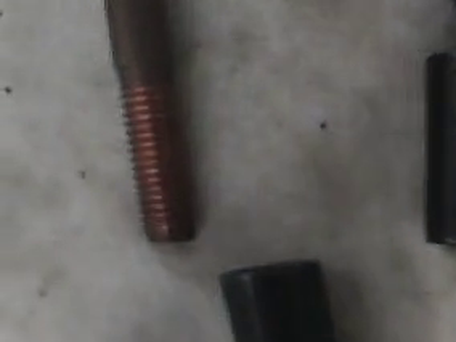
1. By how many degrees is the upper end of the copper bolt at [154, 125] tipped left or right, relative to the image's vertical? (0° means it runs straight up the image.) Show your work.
Ends: upper [131, 0]; lower [175, 241]
Result: left by 10 deg
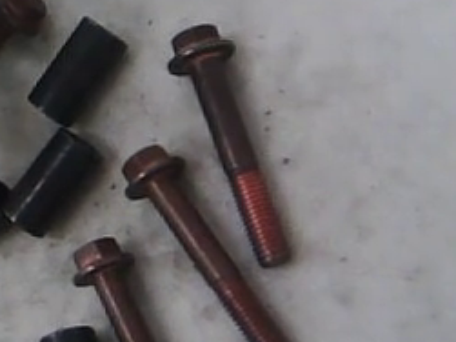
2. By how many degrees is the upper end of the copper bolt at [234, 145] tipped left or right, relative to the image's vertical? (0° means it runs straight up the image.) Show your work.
Ends: upper [191, 28]; lower [278, 265]
Result: left by 20 deg
